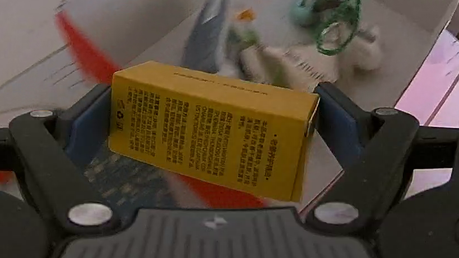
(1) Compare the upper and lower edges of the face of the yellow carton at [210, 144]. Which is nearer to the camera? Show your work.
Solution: Normal (right, down, forward): x=-0.35, y=0.29, z=-0.89
Result: upper
